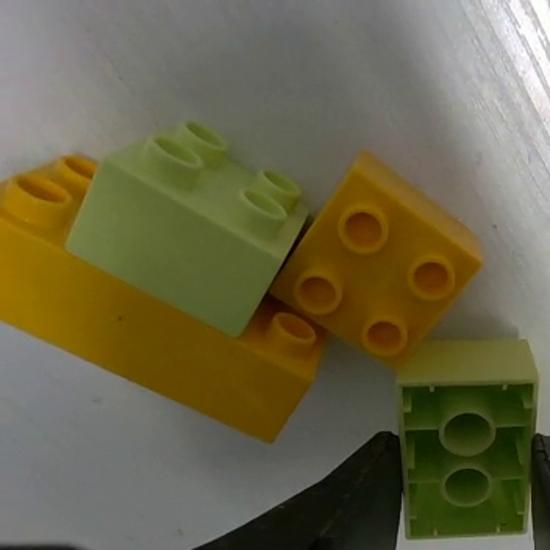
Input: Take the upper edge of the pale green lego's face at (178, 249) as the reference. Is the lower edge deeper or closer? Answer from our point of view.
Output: Deeper
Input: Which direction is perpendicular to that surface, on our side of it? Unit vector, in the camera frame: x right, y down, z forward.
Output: x=-0.10, y=0.38, z=-0.92
